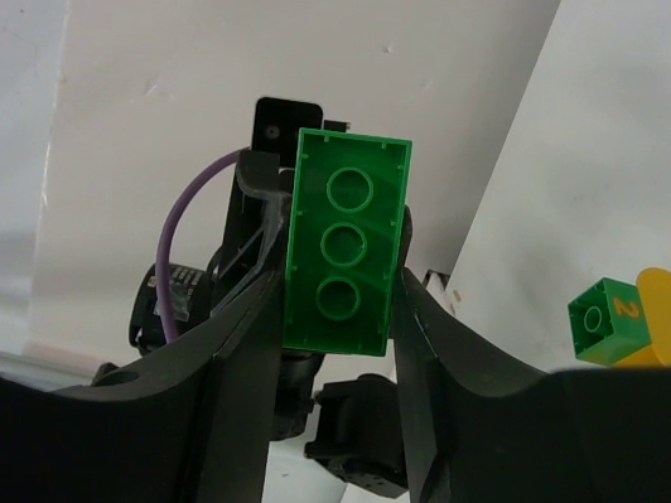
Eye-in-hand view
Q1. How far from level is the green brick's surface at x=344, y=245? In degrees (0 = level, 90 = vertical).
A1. 81 deg

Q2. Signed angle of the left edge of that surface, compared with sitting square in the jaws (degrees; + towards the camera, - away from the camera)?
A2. -2

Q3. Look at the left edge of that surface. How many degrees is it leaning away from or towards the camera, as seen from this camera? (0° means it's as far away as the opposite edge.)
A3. away from the camera by 4 deg

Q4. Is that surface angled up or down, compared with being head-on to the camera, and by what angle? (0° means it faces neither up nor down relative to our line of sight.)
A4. down by 5 deg

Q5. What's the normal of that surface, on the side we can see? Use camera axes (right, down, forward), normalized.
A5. (-0.09, 0.10, -0.99)

